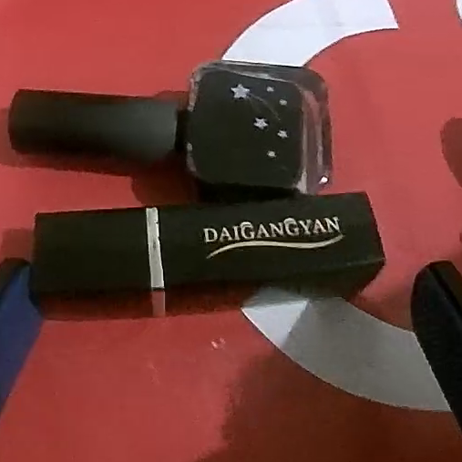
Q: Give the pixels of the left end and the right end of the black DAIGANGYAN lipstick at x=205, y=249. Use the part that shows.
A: x=27, y=257 and x=382, y=233
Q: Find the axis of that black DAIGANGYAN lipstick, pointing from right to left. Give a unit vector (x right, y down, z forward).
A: [-0.98, 0.07, -0.16]
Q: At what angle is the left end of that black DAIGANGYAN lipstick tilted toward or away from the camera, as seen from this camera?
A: 7° toward the camera
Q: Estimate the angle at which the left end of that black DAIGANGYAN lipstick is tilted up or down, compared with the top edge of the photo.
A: 4° down
